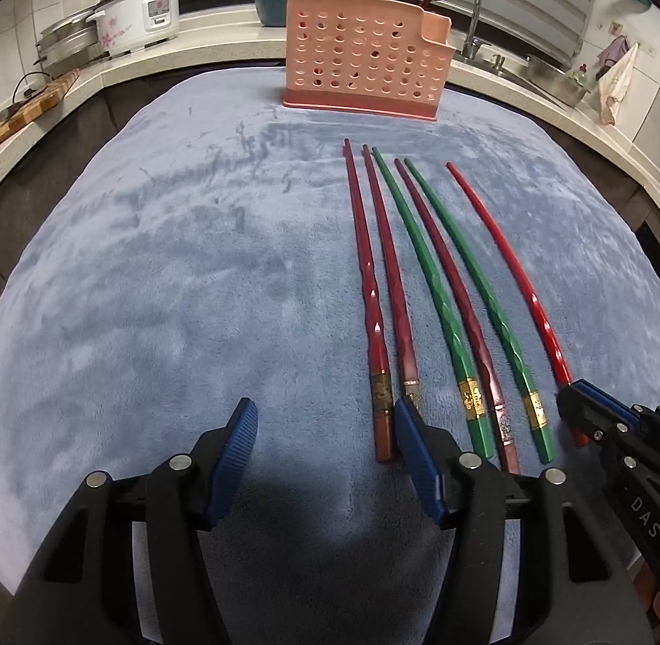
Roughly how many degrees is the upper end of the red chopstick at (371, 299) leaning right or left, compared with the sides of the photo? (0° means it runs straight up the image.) Left by 7 degrees
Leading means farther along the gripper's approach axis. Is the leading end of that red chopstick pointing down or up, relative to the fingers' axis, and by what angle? Up by 46 degrees
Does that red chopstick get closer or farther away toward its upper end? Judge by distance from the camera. Farther away
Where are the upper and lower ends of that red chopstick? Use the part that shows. (345, 138) and (387, 461)
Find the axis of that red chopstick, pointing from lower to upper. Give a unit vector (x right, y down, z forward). (-0.04, -0.87, 0.48)
